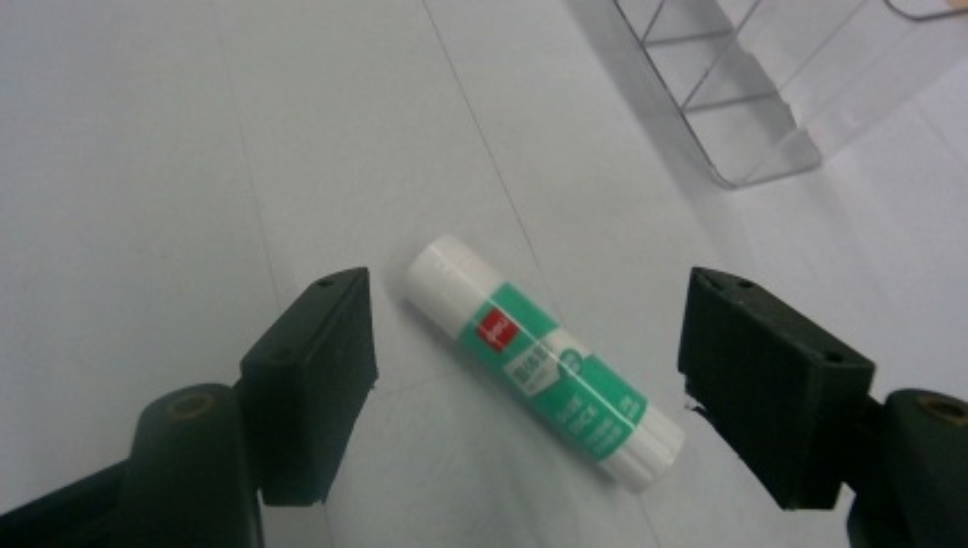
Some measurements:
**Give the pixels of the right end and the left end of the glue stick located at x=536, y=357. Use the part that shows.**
x=665, y=470 and x=421, y=255

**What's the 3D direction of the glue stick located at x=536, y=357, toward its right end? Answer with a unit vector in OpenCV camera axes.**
[0.75, 0.65, -0.16]

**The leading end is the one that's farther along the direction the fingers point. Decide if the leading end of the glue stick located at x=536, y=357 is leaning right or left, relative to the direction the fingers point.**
Left.

